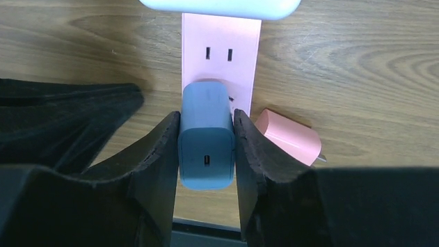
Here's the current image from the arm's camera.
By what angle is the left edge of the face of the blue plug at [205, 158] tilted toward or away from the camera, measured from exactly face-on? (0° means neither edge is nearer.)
0 degrees

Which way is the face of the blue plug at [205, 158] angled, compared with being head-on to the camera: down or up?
Down

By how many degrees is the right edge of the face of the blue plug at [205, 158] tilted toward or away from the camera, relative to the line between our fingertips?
Away from the camera by 2 degrees

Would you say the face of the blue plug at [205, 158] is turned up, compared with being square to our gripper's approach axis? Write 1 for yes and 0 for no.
1

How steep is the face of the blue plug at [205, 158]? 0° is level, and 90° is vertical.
9 degrees

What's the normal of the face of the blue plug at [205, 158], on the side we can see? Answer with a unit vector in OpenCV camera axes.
(0.04, 0.49, -0.87)

